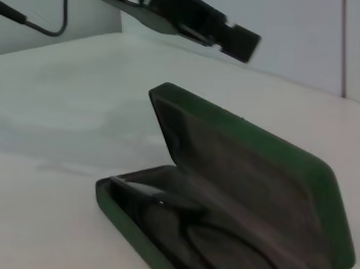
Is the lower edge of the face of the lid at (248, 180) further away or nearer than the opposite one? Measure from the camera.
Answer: further away
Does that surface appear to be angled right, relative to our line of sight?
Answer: no
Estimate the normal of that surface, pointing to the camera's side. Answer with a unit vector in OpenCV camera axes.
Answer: (-0.79, 0.44, -0.43)
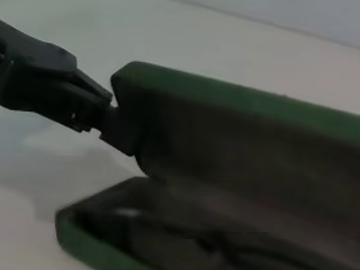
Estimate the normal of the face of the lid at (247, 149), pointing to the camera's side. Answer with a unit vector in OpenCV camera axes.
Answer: (-0.62, 0.46, -0.63)
